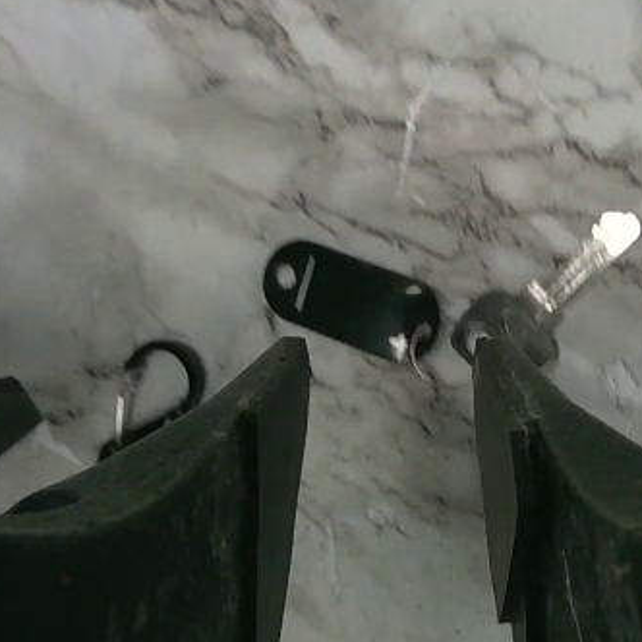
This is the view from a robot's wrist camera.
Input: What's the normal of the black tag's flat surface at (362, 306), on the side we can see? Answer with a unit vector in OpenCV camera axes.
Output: [-0.38, 0.05, -0.93]
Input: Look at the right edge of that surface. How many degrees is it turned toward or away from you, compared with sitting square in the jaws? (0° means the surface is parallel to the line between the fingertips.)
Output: 15° toward
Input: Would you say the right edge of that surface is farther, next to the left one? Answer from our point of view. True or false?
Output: false
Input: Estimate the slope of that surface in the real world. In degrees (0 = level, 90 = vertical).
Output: 2°
